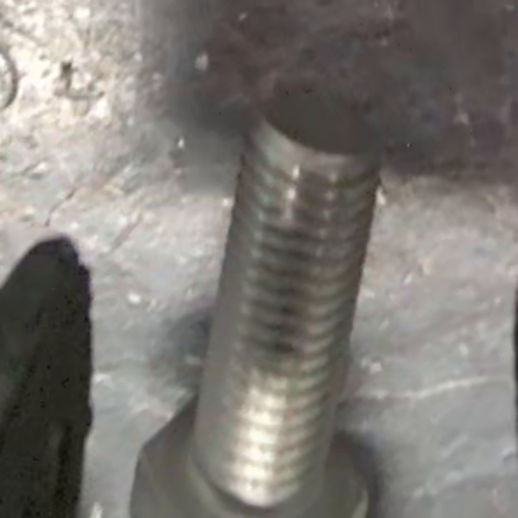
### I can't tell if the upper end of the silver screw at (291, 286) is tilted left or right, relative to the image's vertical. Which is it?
Right.

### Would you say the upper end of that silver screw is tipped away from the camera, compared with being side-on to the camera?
No.

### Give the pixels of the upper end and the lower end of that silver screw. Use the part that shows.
(329, 100) and (246, 504)

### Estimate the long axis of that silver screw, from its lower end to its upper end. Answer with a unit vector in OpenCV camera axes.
x=0.20, y=-0.86, z=-0.47

